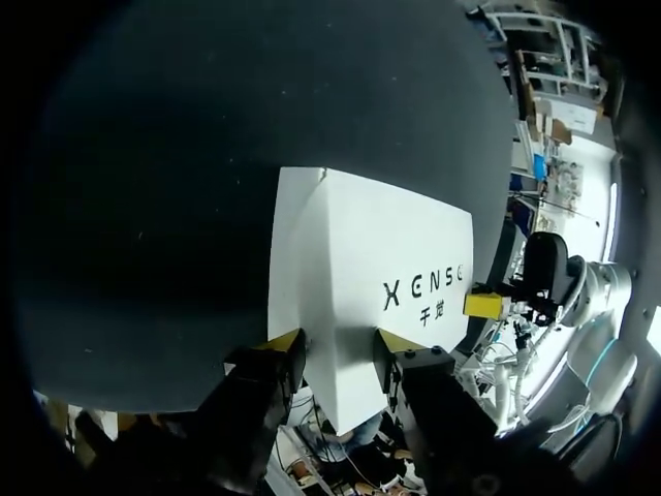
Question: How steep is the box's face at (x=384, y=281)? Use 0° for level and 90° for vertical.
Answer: 16°

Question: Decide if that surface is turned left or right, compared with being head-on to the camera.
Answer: right

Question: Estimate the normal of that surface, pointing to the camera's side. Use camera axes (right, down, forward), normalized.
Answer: (0.58, -0.01, -0.81)

